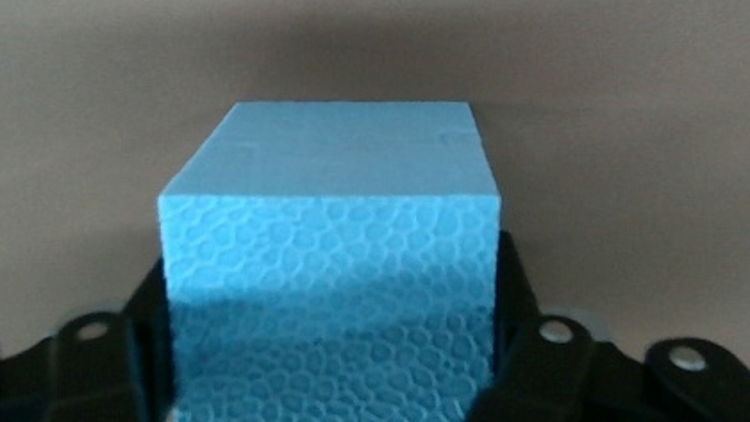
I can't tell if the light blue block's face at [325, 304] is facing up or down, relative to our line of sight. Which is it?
Down
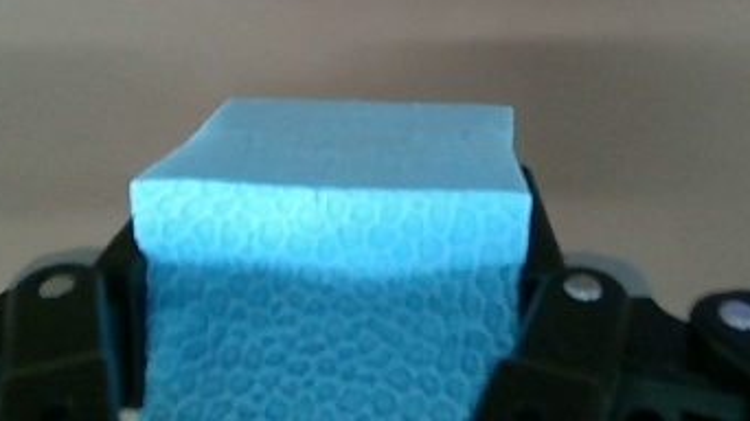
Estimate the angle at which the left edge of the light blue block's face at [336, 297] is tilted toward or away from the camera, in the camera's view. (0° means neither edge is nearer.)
Away by 7 degrees
